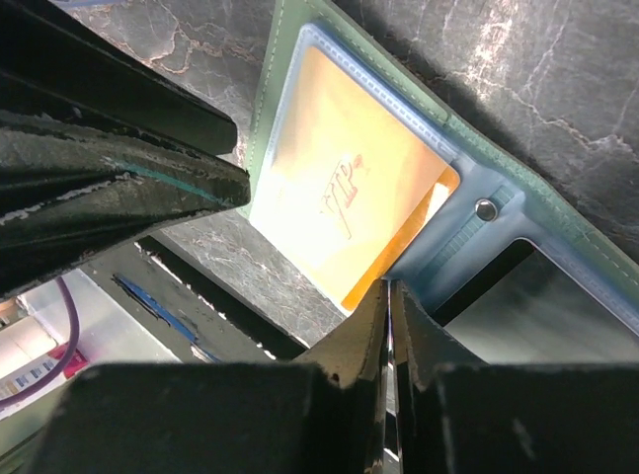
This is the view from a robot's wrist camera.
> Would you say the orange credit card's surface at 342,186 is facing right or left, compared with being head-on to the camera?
Left
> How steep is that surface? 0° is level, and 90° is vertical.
3°
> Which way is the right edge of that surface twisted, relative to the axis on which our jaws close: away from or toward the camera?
Toward
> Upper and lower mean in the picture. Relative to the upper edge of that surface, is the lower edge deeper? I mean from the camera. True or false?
True
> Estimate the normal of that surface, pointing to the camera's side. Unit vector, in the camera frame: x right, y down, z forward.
x=-0.70, y=0.43, z=-0.57
